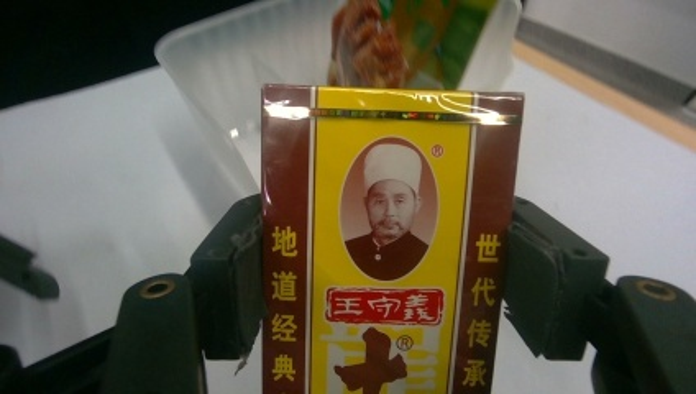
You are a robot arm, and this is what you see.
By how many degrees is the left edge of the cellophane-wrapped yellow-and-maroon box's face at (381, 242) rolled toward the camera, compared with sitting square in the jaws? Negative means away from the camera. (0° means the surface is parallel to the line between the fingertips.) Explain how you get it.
Normal (right, down, forward): [0.00, 0.14, -0.99]
Line between the fingertips: [1.00, 0.01, 0.01]
Result: -1
